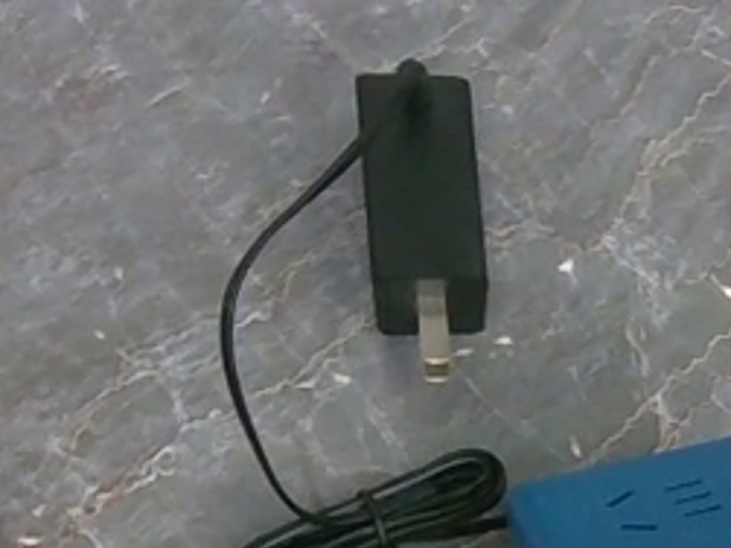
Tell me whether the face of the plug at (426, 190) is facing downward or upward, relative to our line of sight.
upward
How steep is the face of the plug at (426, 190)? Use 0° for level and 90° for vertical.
1°
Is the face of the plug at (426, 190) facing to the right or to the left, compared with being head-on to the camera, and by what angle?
0°
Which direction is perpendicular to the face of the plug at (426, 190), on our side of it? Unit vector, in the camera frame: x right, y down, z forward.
(-0.04, -0.37, -0.93)
